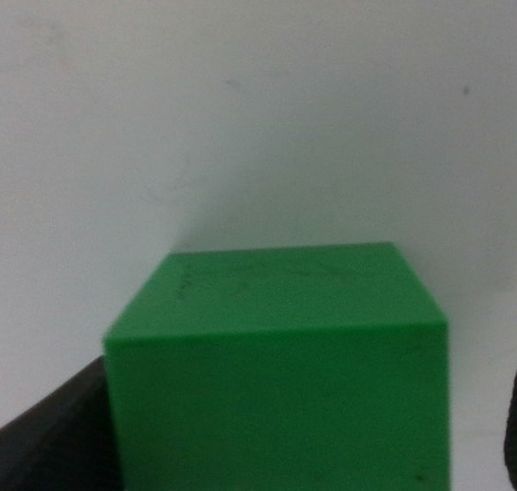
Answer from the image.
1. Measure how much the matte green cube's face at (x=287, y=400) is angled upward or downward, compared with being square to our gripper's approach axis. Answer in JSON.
{"direction": "up", "degrees": 9}
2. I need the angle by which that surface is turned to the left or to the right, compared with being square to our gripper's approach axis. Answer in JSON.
{"direction": "right", "degrees": 2}
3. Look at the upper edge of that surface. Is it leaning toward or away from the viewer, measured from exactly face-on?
toward
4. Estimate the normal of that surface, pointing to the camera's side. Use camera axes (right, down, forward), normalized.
(-0.01, 0.20, -0.98)
